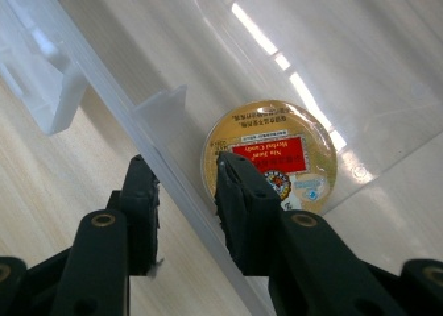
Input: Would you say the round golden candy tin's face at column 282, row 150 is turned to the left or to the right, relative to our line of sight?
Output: To the right
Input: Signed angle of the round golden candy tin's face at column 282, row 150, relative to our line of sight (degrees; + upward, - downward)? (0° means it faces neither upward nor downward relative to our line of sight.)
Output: 5
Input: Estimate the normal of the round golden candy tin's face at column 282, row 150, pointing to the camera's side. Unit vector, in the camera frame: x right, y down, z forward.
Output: (0.13, -0.07, -0.99)
